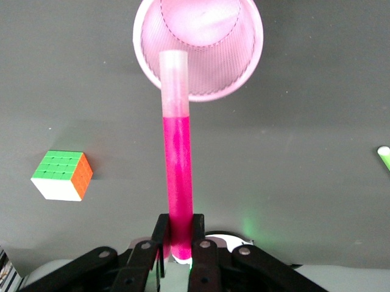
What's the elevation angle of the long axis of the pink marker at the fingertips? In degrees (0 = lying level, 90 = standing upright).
33°
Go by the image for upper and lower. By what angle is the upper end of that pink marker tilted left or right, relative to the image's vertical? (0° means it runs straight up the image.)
left by 3°
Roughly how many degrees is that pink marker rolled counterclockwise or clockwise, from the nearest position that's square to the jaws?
counterclockwise by 1°
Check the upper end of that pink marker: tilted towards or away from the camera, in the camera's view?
towards
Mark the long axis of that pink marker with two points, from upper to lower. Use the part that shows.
x=172, y=50 and x=183, y=262
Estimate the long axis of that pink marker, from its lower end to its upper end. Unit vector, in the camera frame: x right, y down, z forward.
x=-0.03, y=-0.97, z=-0.22
